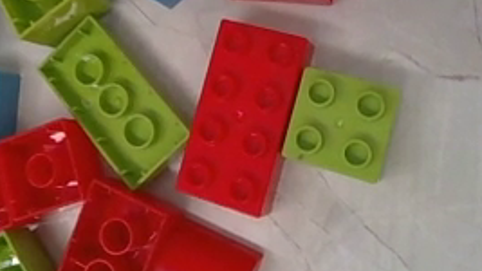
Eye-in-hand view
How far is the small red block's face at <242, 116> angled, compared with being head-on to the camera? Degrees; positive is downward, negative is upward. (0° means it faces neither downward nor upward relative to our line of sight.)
-3

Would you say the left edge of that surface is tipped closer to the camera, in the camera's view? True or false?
false

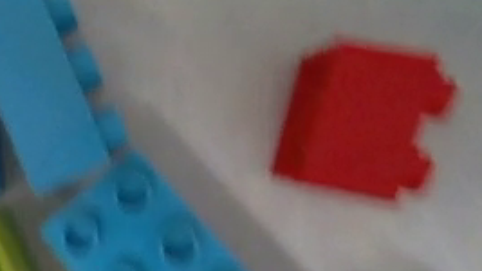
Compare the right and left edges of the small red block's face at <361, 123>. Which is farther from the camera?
right

